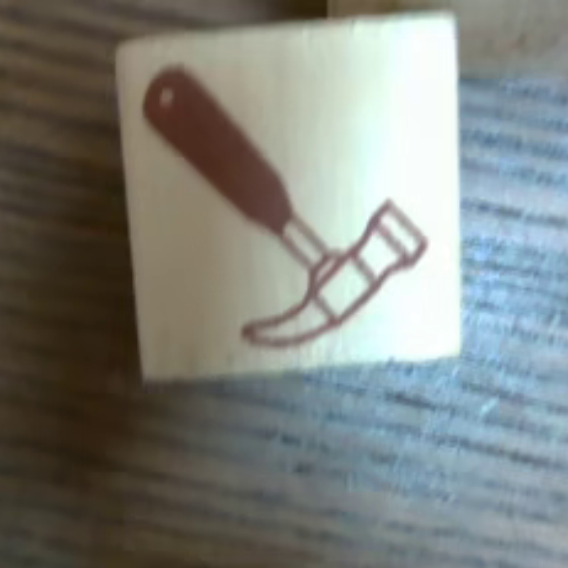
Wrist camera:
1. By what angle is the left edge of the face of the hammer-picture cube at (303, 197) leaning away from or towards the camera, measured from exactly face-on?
5 degrees towards the camera.
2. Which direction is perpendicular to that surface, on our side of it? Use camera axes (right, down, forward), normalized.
x=0.06, y=0.00, z=-1.00
